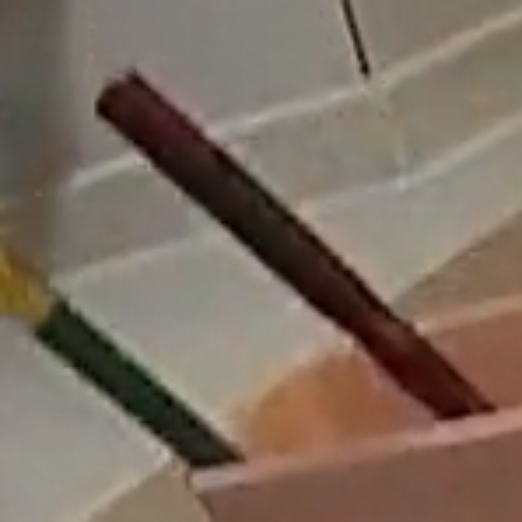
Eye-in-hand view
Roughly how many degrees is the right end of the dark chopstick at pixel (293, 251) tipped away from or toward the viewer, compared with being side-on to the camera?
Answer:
Away by 2°
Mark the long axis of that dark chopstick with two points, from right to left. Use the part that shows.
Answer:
(479, 420) and (106, 85)
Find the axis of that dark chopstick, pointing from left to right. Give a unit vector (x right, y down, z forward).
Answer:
(0.74, 0.68, 0.02)
